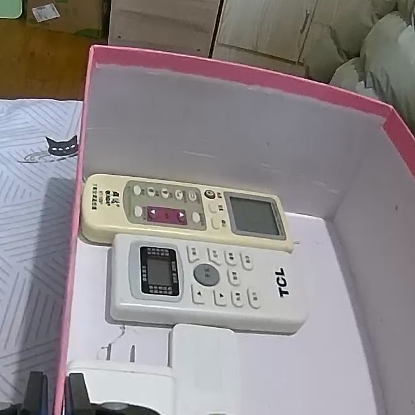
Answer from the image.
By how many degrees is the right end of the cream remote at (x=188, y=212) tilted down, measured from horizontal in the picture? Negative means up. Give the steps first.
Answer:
Ends: right (x=295, y=225); left (x=81, y=202)
Result: 6
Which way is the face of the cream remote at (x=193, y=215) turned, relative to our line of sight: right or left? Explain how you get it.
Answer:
Normal (right, down, forward): [0.29, -0.69, -0.67]
Result: Right.
